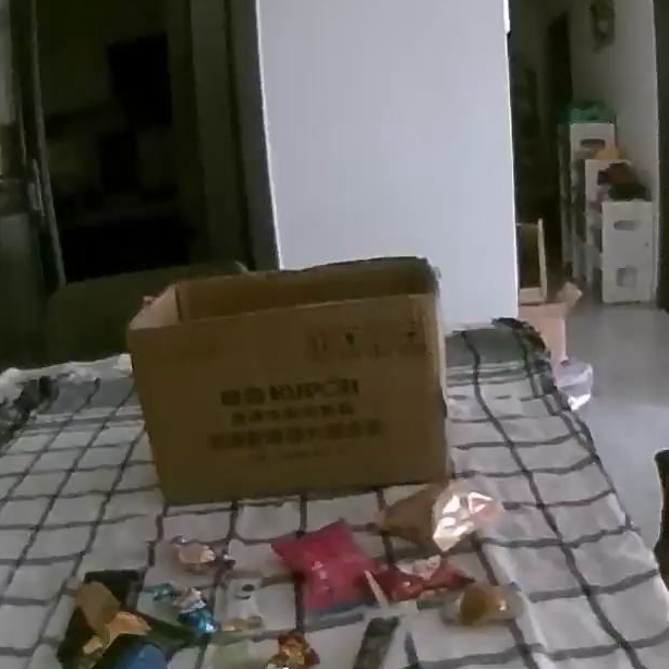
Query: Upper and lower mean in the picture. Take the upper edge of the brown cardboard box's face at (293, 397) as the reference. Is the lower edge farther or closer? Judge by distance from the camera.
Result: farther
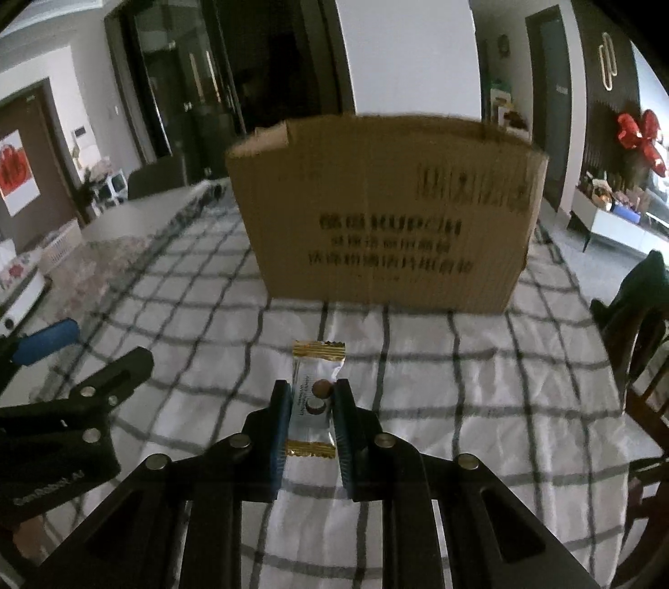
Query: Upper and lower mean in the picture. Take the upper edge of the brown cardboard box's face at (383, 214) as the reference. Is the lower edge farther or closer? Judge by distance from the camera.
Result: farther
